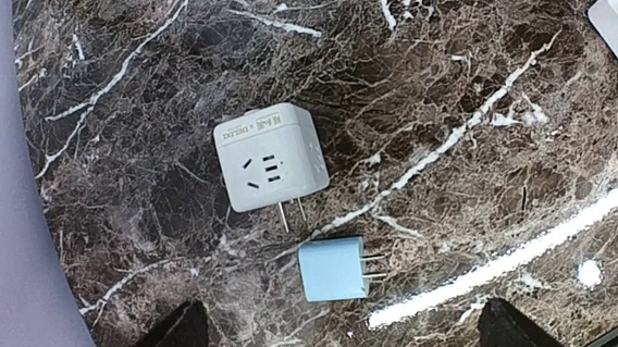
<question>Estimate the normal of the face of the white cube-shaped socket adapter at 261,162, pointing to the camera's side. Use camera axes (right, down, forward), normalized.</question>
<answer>(-0.26, 0.07, -0.96)</answer>
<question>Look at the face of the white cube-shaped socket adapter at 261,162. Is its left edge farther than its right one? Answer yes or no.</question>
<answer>Yes.</answer>
